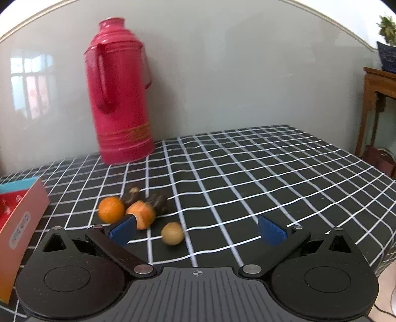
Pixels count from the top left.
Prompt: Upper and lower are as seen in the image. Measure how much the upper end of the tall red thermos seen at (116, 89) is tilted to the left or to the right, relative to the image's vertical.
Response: Left by 8°

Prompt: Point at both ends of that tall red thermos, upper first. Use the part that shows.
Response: (110, 17) and (130, 162)

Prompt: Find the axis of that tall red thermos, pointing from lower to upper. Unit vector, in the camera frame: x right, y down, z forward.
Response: [-0.06, -0.89, -0.45]

